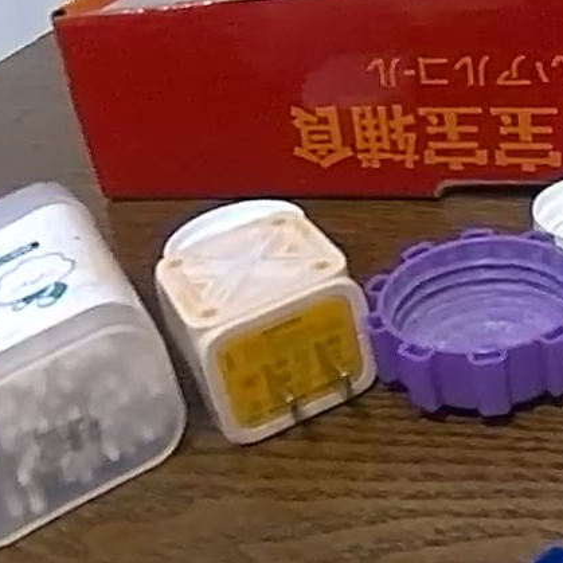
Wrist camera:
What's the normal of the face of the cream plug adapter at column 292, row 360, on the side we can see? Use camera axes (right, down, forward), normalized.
(0.33, 0.37, -0.87)
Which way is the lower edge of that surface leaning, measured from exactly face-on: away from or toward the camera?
Away from the camera
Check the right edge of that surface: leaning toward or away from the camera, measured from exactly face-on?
Away from the camera
